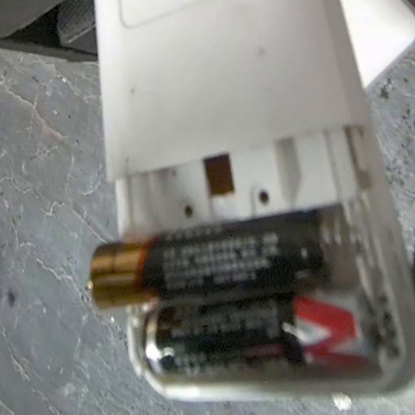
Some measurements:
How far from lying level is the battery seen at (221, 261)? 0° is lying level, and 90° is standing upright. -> 11 deg
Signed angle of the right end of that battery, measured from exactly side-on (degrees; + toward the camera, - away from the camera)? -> 25
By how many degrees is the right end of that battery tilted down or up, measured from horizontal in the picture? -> 10 deg up
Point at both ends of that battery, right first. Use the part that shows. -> (349, 238) and (90, 283)
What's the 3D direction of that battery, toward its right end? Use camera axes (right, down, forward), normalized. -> (0.89, -0.16, -0.42)
